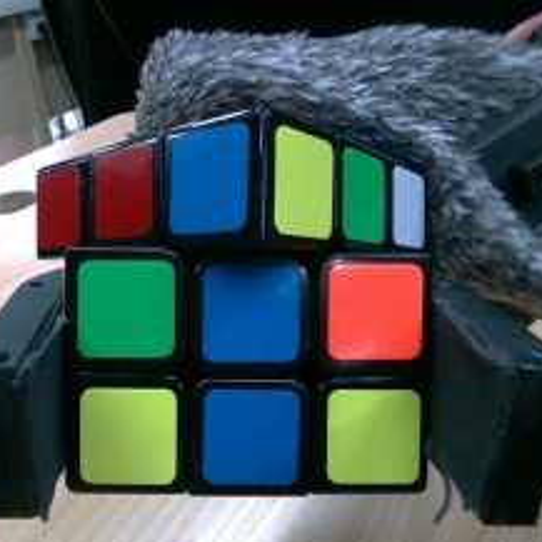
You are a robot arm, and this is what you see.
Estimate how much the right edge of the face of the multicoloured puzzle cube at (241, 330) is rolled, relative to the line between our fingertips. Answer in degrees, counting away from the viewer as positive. -2
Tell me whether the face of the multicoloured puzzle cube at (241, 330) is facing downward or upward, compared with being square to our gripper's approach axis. up
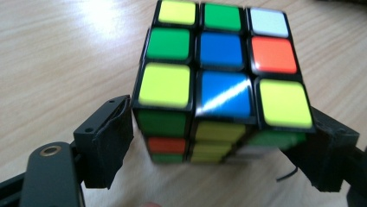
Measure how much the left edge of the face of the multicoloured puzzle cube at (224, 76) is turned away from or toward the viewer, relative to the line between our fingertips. 5 degrees toward
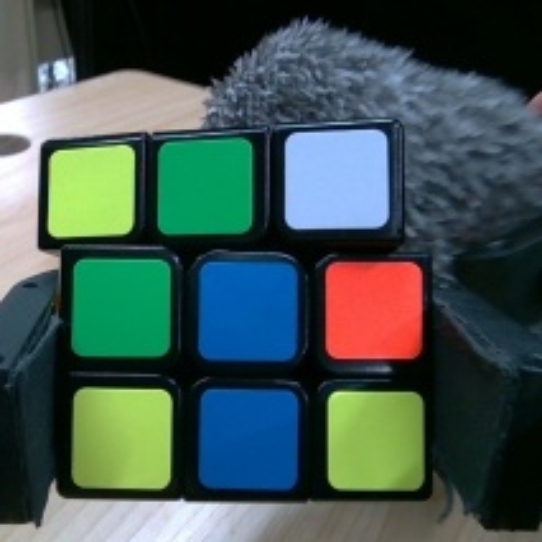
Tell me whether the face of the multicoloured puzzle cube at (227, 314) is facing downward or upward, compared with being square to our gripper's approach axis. up
